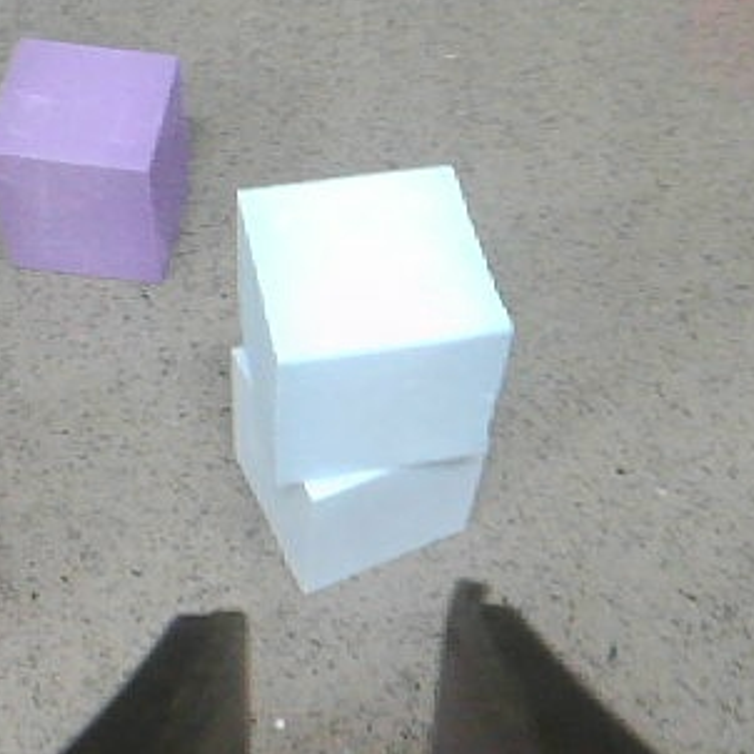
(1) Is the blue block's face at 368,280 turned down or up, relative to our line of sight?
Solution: up
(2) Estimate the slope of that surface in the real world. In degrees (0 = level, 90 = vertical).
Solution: 0 deg
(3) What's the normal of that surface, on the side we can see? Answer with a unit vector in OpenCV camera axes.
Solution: (0.07, -0.59, -0.81)
